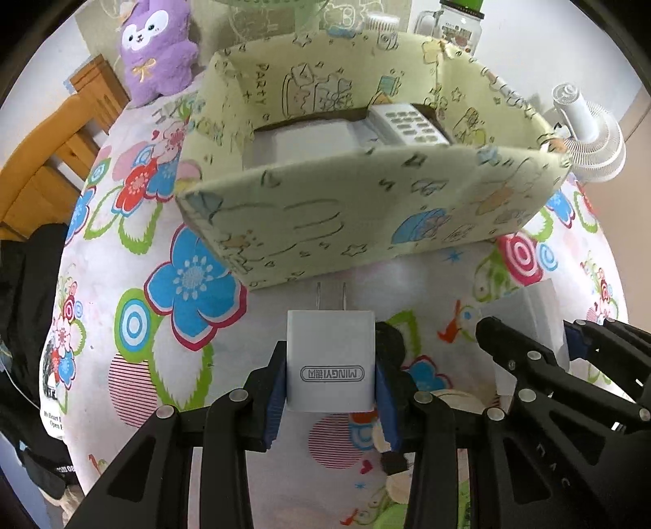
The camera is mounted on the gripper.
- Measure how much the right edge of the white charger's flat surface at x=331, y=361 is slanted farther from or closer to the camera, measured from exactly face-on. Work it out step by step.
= Normal (right, down, forward): (-0.02, -0.36, -0.93)
Result: 0°
